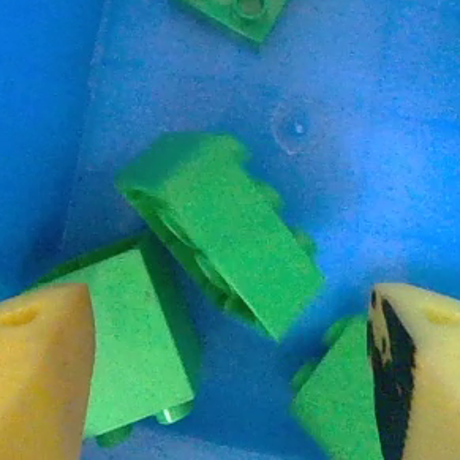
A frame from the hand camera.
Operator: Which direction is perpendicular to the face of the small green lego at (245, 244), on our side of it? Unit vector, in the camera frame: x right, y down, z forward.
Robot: x=0.22, y=0.04, z=-0.97
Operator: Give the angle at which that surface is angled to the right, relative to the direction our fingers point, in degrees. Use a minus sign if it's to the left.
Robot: 16
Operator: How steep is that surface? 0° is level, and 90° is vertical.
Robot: 15 degrees
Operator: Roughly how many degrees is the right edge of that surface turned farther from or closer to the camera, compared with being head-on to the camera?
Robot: farther by 14 degrees
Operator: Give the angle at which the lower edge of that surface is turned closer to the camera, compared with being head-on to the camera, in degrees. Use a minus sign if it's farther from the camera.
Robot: -4
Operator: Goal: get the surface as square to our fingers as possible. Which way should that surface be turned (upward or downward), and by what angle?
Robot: turn it down by 37 degrees
